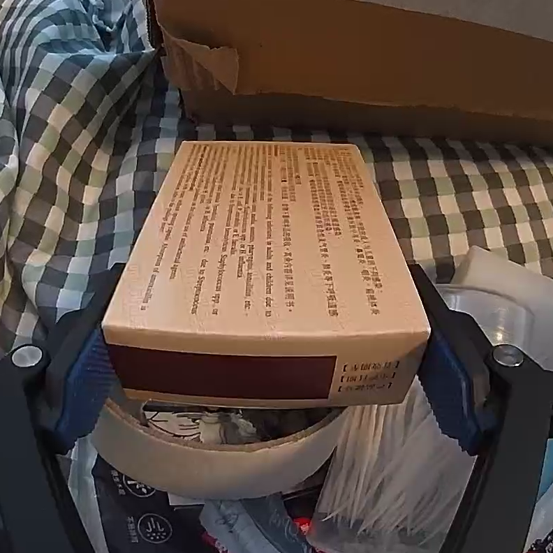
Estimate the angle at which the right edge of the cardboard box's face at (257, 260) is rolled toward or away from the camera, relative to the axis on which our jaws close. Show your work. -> Normal (right, down, forward): [0.03, -0.76, -0.65]
Line between the fingertips: [1.00, 0.00, 0.04]
Result: away by 1 degree
